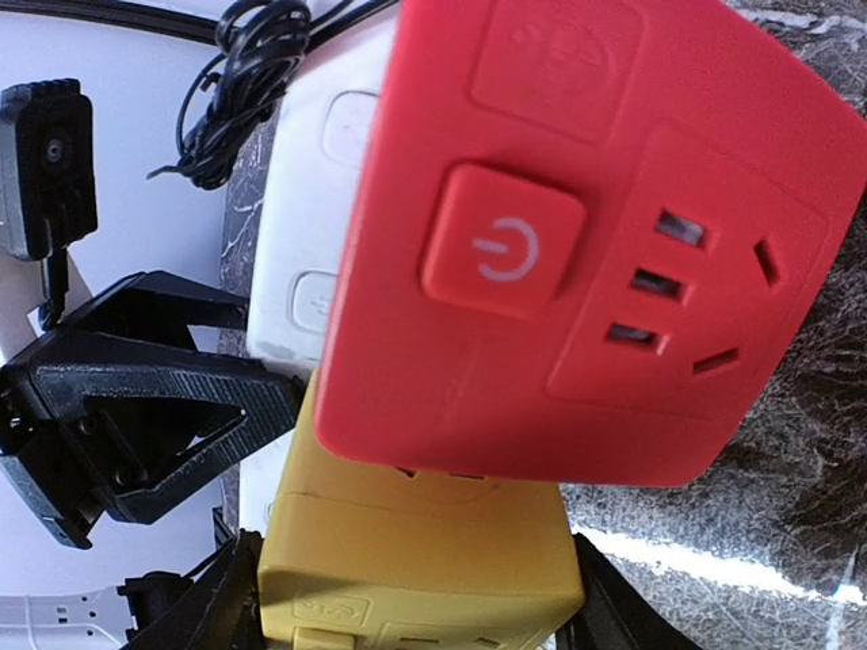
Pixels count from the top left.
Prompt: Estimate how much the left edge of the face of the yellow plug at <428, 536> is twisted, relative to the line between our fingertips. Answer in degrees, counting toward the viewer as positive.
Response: 13

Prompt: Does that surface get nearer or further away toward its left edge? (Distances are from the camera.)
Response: nearer

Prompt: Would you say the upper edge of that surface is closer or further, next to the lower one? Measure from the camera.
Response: further

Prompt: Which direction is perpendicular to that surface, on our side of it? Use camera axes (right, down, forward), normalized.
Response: [0.24, -0.77, -0.59]

